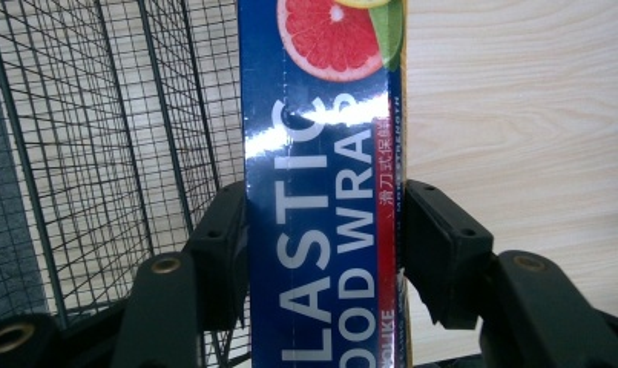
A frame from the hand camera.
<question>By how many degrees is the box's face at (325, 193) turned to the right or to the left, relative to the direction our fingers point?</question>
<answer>to the left by 4 degrees</answer>
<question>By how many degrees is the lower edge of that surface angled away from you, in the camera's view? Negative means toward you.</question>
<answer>4</answer>
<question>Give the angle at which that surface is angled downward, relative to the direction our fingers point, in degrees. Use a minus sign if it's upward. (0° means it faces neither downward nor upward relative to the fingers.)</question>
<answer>-16</answer>
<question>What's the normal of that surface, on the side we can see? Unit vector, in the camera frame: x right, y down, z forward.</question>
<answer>[-0.02, 0.03, -1.00]</answer>
